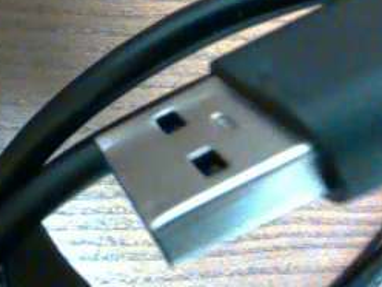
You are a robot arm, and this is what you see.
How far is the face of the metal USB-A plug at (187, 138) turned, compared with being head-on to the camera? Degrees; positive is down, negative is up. -33
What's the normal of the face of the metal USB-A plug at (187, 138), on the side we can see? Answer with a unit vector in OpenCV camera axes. (-0.11, -0.54, -0.84)
